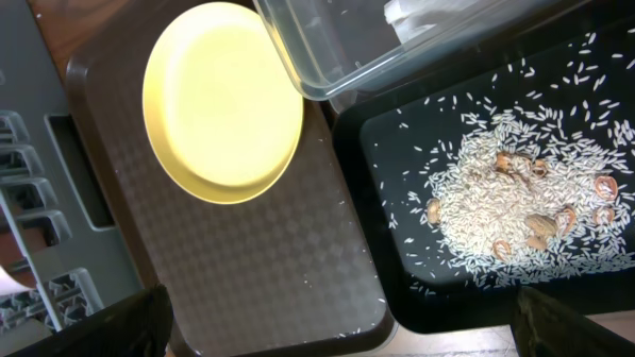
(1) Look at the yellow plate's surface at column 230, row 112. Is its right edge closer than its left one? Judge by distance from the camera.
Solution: yep
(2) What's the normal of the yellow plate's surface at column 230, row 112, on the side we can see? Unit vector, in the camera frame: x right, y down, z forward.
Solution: [-0.40, 0.16, -0.90]
